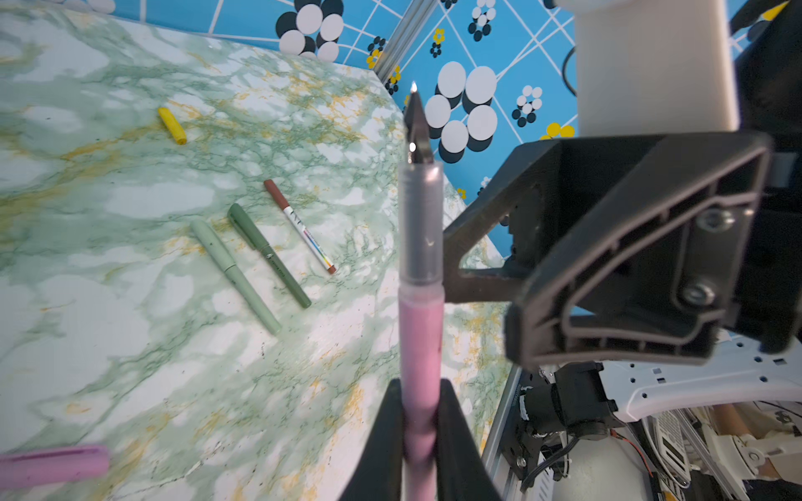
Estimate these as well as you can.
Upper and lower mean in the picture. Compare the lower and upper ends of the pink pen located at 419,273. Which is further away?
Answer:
lower
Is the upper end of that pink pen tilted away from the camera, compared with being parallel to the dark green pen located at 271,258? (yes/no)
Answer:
no
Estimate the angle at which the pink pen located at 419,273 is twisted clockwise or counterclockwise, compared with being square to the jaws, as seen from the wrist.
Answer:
1° counterclockwise
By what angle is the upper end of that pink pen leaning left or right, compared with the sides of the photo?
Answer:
1° left
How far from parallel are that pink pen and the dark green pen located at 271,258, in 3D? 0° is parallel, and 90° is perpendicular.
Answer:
41°
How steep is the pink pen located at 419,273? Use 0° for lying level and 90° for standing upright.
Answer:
39°
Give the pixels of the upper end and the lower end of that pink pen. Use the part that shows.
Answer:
418,82 and 423,500
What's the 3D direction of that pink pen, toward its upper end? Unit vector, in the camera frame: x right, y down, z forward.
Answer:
x=-0.03, y=-0.94, z=-0.33
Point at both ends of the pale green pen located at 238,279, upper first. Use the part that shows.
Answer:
194,220 and 277,333
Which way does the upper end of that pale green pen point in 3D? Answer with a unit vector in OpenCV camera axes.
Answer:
x=-0.61, y=-0.79, z=-0.04
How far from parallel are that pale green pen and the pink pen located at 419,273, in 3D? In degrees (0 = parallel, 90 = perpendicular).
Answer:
38°
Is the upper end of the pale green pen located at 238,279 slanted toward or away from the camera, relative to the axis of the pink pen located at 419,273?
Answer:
away
